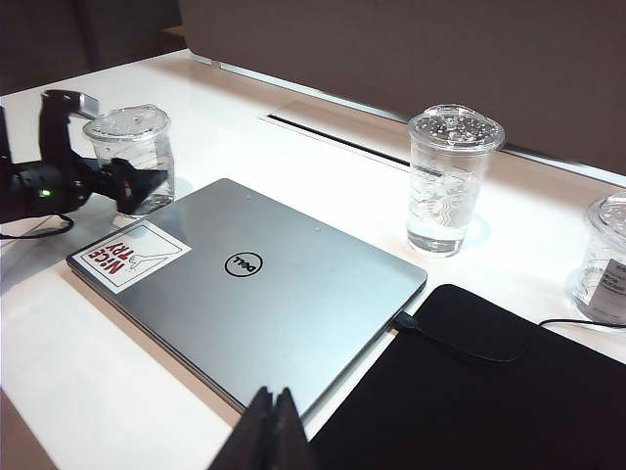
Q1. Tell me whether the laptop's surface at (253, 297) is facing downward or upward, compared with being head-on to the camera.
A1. upward

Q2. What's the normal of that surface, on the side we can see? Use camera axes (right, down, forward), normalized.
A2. (-0.01, -0.79, -0.61)

